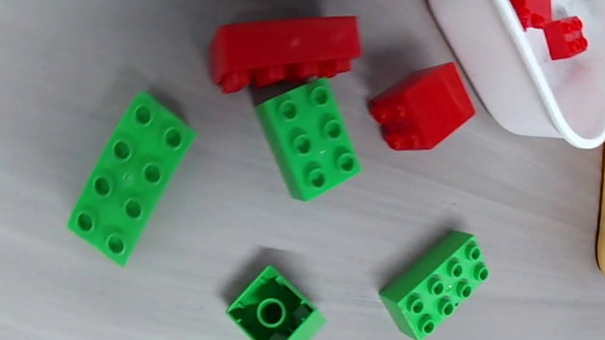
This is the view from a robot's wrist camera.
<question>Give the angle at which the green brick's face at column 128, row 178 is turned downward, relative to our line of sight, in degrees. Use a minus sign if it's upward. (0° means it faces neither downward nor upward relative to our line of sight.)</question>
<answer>1</answer>
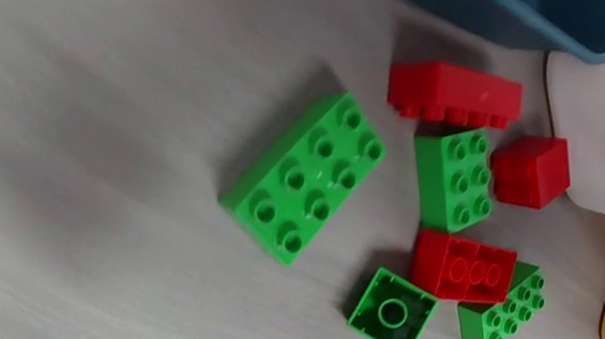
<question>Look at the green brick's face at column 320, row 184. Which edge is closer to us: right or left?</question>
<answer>The left edge.</answer>
